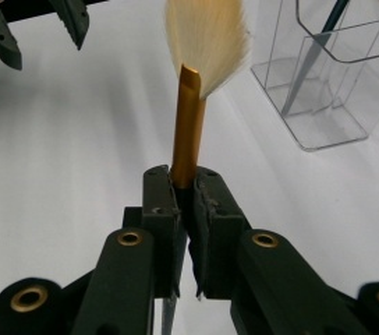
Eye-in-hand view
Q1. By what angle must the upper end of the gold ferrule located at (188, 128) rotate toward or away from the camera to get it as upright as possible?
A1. turn it toward the camera by 26 degrees

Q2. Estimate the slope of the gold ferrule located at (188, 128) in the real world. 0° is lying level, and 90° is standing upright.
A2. 63 degrees

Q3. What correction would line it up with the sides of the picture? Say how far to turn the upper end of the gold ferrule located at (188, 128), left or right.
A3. turn it left by 5 degrees

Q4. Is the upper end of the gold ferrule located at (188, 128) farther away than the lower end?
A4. no

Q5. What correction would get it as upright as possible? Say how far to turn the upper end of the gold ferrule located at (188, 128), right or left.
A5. turn it left by 8 degrees

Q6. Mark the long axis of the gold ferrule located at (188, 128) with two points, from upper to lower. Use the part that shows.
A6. (193, 66) and (183, 188)

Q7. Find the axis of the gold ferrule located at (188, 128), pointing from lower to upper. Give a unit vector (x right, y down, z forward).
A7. x=0.08, y=-0.89, z=-0.45

